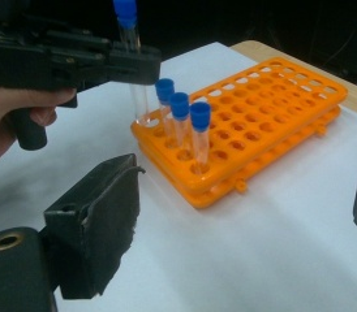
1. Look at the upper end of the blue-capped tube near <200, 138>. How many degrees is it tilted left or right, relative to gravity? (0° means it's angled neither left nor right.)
3° right.
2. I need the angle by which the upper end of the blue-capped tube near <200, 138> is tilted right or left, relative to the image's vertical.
1° left.
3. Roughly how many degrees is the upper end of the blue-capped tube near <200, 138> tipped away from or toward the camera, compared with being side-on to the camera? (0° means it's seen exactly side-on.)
48° toward the camera.
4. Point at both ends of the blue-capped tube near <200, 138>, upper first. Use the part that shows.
<200, 102> and <201, 173>
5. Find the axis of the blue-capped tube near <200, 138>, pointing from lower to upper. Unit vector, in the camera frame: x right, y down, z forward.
[-0.07, -0.63, -0.77]
